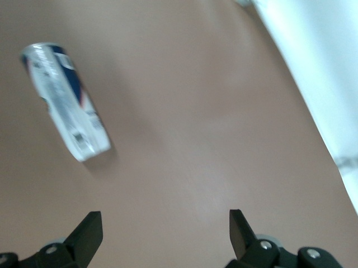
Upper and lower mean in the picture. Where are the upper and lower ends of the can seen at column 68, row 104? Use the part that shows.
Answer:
column 35, row 43 and column 96, row 155
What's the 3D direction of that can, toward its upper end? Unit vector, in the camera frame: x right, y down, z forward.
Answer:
x=-0.44, y=-0.89, z=-0.11
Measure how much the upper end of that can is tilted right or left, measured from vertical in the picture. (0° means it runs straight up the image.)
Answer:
29° left
